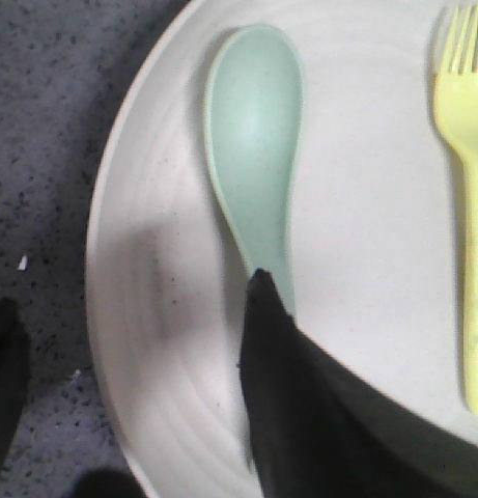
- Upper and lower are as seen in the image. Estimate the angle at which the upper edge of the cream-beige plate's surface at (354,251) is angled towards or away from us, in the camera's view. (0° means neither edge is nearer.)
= Towards by 2 deg
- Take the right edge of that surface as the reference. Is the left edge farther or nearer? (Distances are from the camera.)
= Nearer
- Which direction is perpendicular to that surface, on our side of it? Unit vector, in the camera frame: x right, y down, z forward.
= (0.44, 0.02, -0.90)
